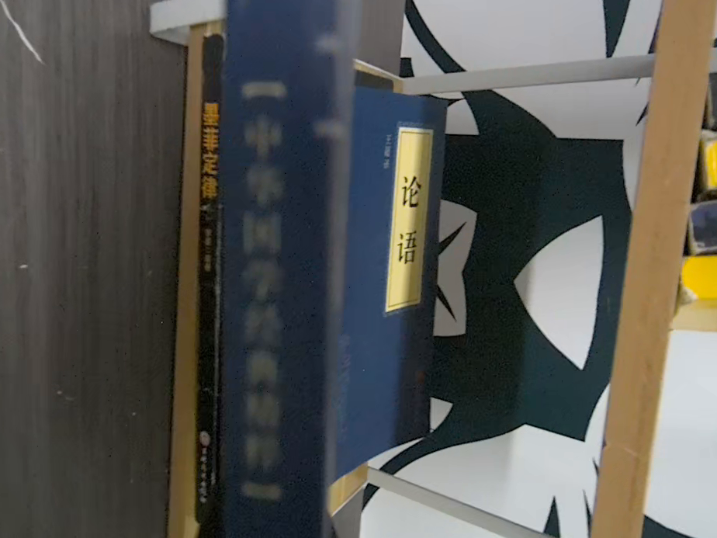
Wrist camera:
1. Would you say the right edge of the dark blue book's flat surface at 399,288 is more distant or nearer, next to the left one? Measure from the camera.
more distant
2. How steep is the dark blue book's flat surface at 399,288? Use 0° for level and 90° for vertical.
7°
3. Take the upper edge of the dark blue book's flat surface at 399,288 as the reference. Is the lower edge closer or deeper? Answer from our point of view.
deeper
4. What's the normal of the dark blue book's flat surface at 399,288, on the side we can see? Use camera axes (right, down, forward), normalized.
x=0.80, y=0.19, z=-0.56
